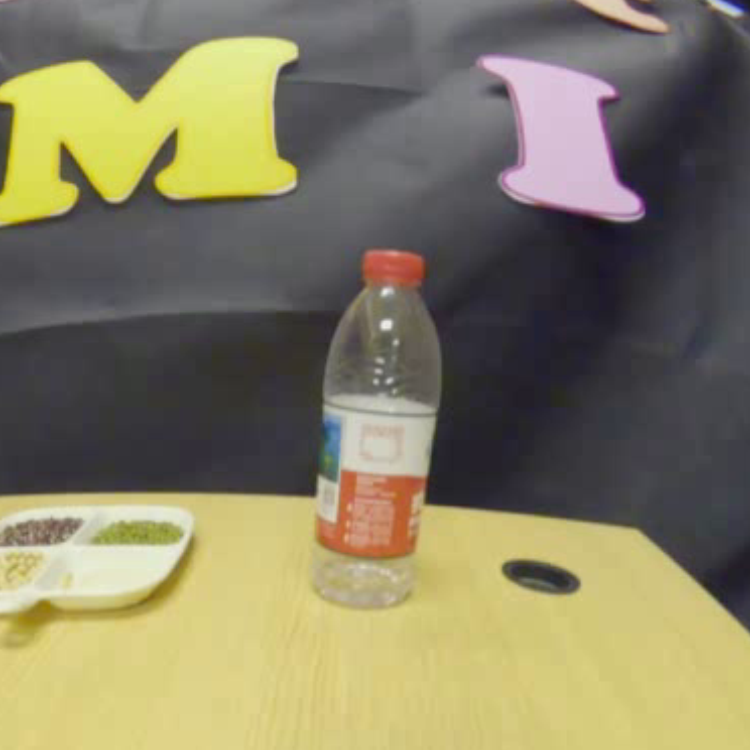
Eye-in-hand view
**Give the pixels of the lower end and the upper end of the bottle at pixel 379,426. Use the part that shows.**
355,607 and 398,251

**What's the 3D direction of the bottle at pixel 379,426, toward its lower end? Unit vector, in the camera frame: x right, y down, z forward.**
x=-0.11, y=0.99, z=0.00

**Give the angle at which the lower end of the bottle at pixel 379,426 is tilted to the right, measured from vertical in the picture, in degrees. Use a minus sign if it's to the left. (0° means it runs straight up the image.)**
-7

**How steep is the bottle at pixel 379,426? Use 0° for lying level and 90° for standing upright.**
86 deg

